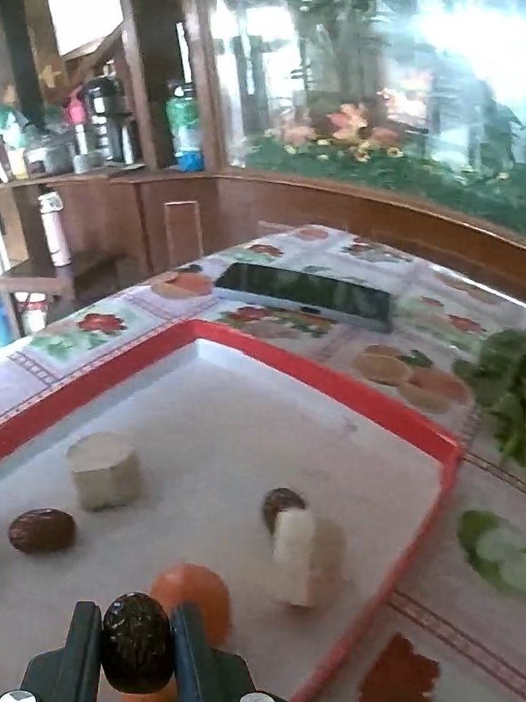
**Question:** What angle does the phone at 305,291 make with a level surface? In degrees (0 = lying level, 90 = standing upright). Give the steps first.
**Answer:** Ends: right 394,315; left 215,274
Axis, left to right (right, down, forward): [0.94, 0.22, -0.24]
Up: [0.06, -0.86, -0.51]
Result: 1°

